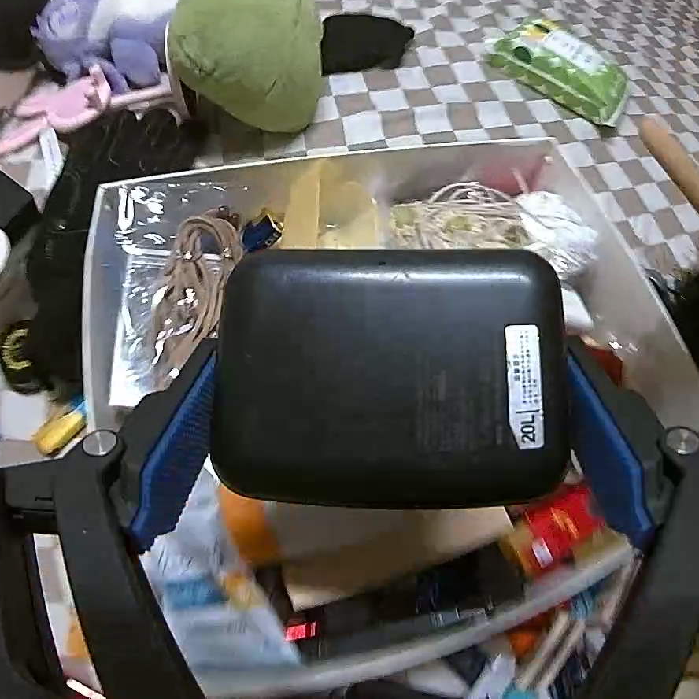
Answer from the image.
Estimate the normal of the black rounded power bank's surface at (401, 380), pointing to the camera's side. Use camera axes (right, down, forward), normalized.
(-0.14, -0.19, -0.97)
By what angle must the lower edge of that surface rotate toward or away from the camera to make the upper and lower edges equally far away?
Turn it 7 degrees away from the camera.
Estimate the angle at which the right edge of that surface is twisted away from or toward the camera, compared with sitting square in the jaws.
5 degrees toward the camera.
